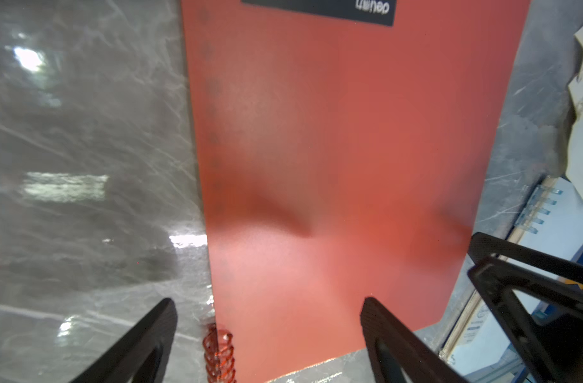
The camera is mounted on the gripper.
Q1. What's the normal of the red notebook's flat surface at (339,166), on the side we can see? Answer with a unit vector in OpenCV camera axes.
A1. [0.41, 0.35, -0.84]

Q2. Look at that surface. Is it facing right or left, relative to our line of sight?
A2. Right

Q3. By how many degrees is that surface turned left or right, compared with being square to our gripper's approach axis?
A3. 19° right

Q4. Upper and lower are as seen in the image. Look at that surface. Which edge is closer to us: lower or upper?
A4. The upper edge

